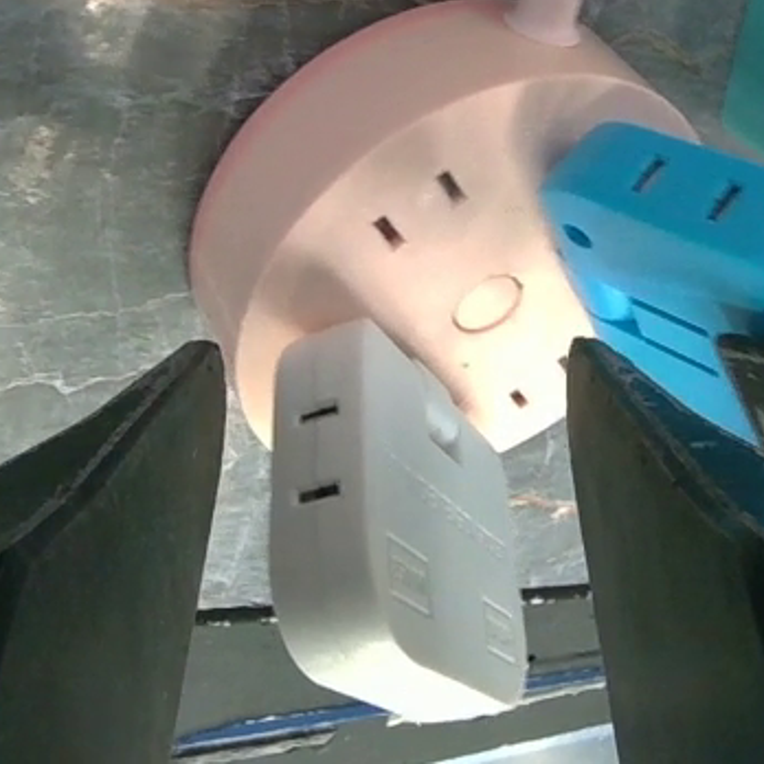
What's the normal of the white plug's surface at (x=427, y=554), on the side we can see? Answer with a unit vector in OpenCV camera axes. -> x=0.86, y=-0.25, z=-0.45
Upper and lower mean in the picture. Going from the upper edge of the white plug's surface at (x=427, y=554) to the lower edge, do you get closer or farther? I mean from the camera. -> Closer
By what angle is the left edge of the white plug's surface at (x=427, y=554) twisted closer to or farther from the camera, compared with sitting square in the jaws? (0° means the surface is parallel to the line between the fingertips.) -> Closer by 60°
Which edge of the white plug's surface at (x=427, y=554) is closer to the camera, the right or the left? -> Left
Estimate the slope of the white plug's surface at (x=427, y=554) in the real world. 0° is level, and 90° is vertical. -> 65°
